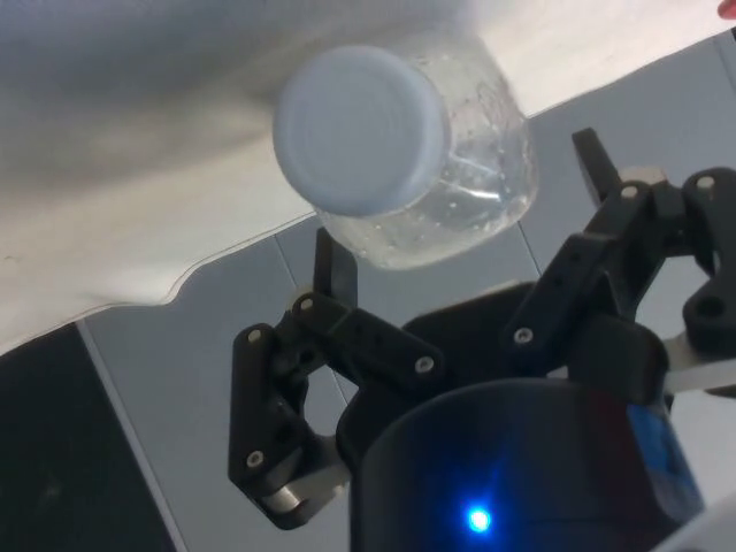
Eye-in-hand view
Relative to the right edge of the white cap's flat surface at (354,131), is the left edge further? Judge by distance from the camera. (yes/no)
Yes
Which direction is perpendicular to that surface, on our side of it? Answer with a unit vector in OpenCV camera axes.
(-0.17, 0.11, -0.98)
